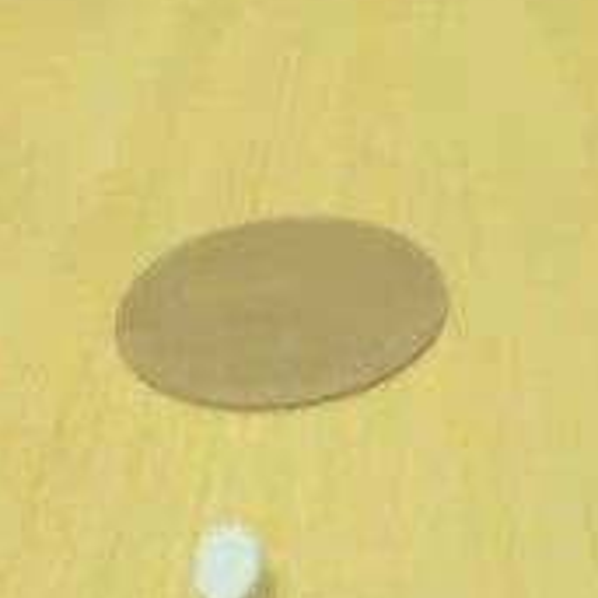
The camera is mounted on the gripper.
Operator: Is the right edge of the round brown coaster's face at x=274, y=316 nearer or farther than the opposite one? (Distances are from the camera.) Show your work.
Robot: Normal (right, down, forward): (-0.08, -0.81, -0.58)
Result: Nearer
